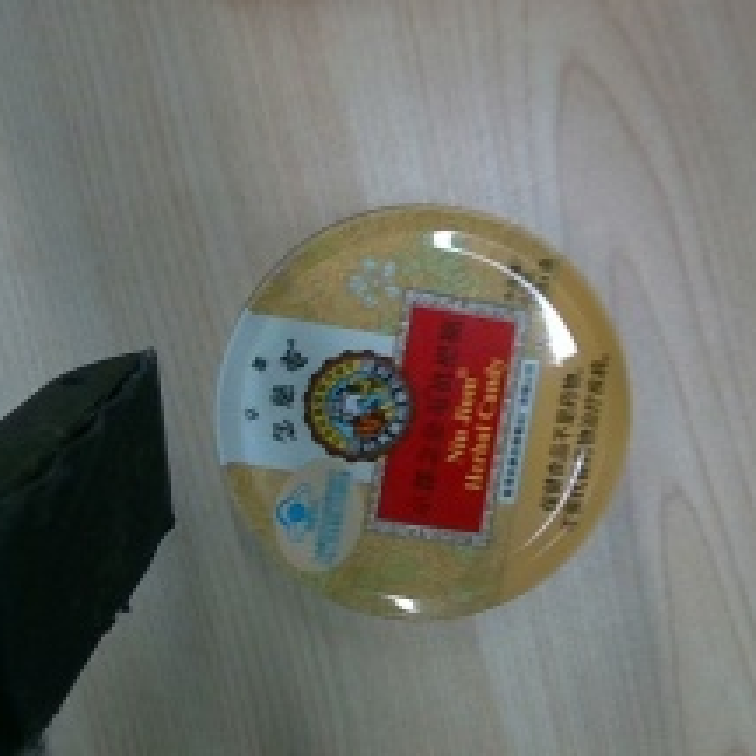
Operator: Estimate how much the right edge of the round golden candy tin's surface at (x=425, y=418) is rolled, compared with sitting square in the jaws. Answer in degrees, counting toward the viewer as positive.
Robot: -4
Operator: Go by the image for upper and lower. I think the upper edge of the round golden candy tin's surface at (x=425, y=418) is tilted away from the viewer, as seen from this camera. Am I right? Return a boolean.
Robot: false
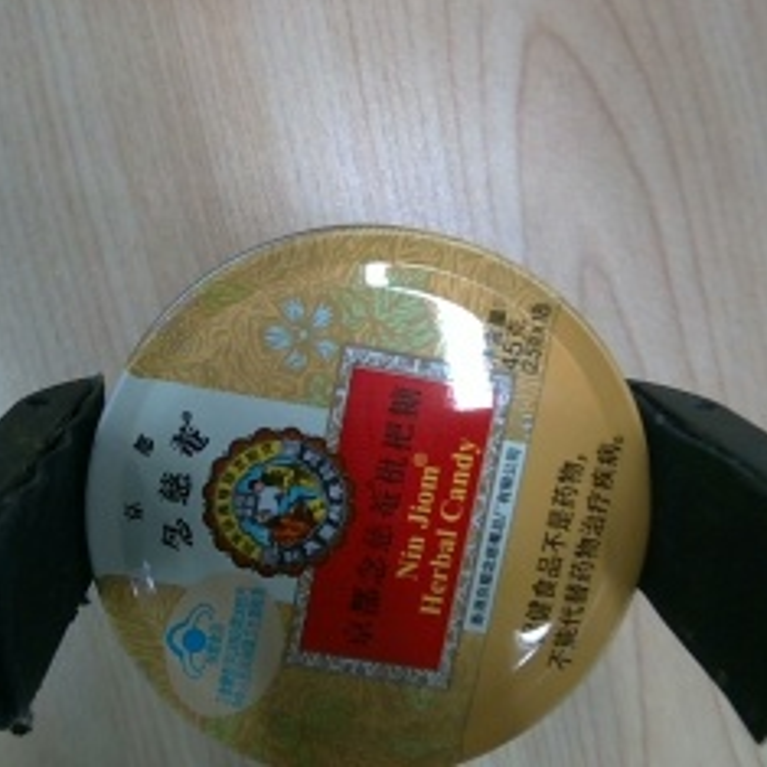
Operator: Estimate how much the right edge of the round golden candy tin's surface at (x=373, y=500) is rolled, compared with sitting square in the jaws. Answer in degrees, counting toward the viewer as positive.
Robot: 1
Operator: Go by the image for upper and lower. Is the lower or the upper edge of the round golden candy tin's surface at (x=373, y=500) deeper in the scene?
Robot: lower
